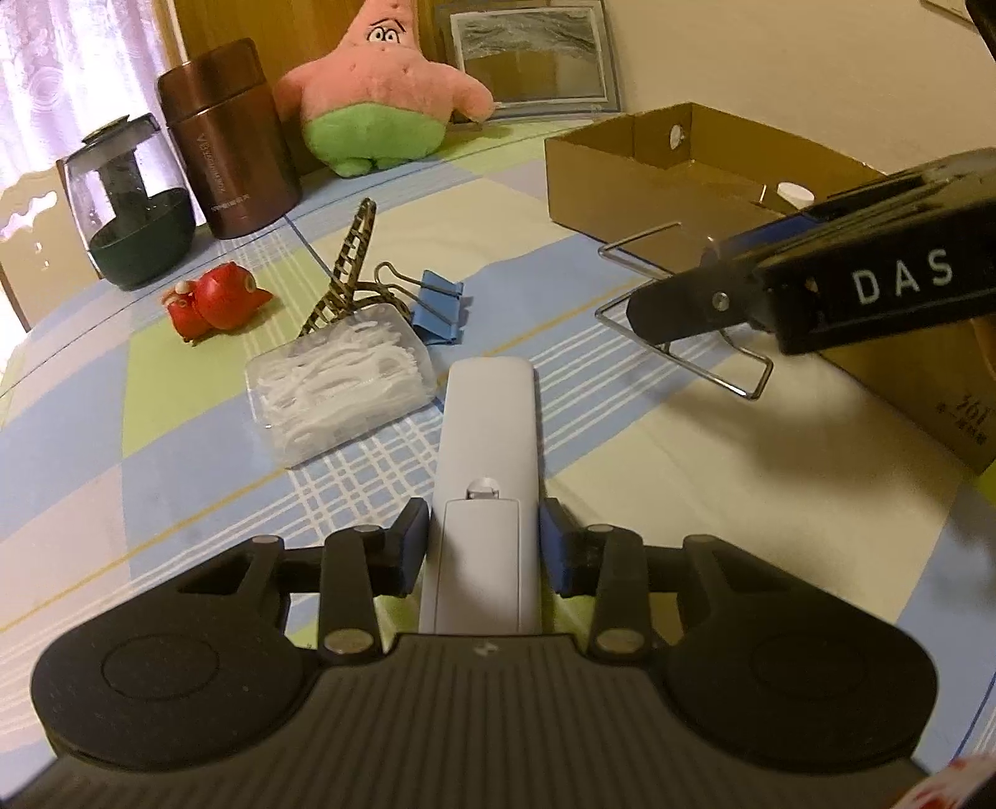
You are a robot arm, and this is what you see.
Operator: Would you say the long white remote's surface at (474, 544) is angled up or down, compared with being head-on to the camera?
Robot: up
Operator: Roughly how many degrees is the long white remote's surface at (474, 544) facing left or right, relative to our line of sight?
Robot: 3 deg left
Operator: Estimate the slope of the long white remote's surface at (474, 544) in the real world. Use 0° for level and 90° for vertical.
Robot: 8 deg
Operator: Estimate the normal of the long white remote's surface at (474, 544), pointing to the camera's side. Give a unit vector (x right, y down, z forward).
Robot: (0.00, -0.73, -0.68)
